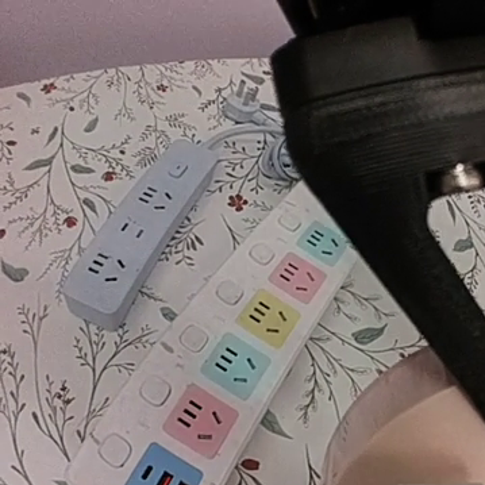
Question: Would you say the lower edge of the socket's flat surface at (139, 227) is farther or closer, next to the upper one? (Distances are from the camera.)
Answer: Closer

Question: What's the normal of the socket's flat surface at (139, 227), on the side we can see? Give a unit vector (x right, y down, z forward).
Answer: (0.20, -0.62, -0.76)

